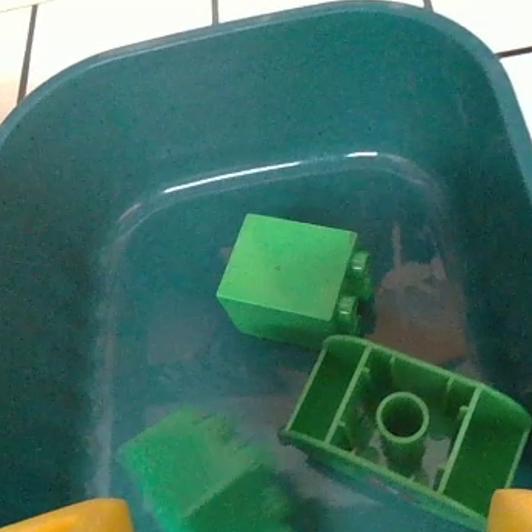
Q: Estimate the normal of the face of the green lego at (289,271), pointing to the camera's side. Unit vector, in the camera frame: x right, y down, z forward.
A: (-0.21, -0.44, -0.87)
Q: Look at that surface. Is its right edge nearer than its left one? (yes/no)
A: Yes.
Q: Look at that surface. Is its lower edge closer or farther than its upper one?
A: Closer.
